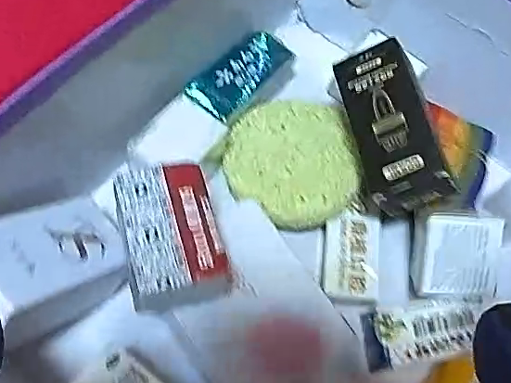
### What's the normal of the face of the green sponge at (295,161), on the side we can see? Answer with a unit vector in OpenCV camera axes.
(-0.01, -0.45, -0.89)

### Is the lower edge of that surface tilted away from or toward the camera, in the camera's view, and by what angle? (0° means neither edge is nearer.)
30° toward the camera

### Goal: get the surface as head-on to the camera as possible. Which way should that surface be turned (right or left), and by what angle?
turn it 3° left

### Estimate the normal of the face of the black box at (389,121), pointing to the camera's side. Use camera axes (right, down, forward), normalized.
(-0.52, -0.11, -0.85)

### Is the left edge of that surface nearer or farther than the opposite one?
farther

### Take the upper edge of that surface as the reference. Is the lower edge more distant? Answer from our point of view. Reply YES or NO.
NO

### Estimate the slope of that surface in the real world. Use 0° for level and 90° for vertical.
45°

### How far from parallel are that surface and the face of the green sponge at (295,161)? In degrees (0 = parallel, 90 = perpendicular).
36°

